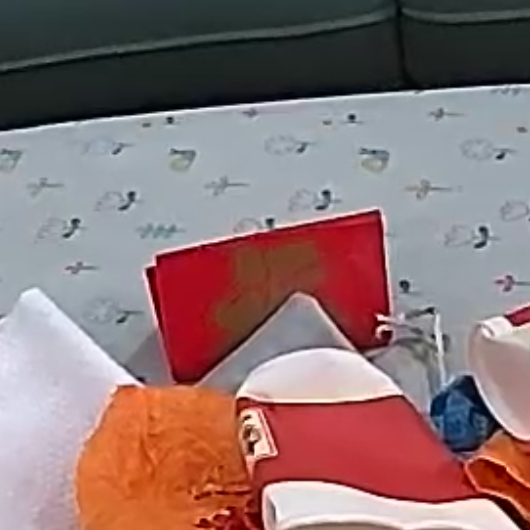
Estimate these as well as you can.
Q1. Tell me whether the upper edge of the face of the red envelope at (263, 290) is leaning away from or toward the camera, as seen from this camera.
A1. Toward

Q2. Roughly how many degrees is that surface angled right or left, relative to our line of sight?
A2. 1 degree right

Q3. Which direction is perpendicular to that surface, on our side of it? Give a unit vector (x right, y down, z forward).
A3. [0.02, 0.18, -0.98]

